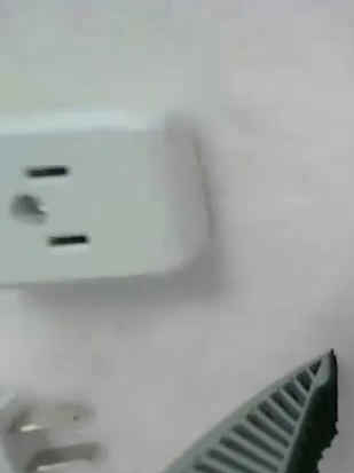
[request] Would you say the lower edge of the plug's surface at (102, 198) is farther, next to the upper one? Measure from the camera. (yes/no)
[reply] Yes
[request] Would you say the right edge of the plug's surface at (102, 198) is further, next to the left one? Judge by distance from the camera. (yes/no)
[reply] No
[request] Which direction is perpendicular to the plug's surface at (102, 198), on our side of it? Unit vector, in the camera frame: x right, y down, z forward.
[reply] x=-0.29, y=0.43, z=-0.85
